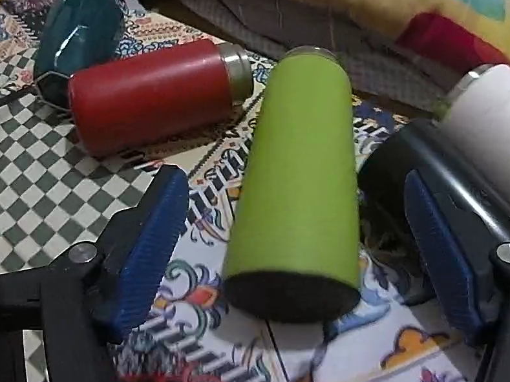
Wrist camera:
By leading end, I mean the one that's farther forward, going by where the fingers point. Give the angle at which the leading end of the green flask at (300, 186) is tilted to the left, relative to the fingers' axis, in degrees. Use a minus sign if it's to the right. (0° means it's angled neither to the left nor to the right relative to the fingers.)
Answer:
-5
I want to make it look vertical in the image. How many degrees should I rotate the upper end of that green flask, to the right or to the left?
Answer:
Turn it 6 degrees left.
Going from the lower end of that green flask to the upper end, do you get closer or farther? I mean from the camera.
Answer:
Farther.
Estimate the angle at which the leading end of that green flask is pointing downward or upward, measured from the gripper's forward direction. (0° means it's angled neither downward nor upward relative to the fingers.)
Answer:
22 degrees up.
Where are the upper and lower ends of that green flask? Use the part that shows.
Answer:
(313, 48) and (285, 323)
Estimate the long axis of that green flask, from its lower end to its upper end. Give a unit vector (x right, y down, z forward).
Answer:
[0.16, -0.80, 0.58]
